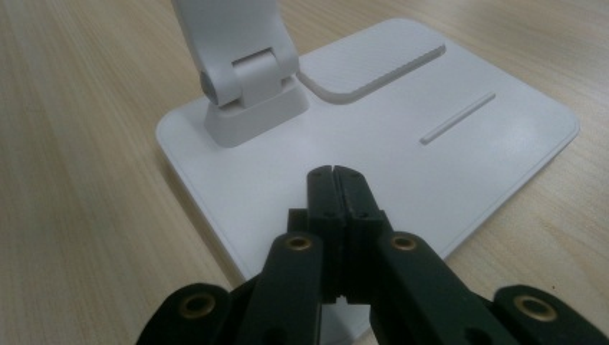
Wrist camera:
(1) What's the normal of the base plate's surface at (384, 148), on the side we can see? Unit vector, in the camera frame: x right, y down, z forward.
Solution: [0.02, -0.59, -0.81]
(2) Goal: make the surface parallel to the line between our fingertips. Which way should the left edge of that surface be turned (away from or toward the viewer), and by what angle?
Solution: turn it away from the viewer by 1°
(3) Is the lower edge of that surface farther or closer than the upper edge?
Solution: closer
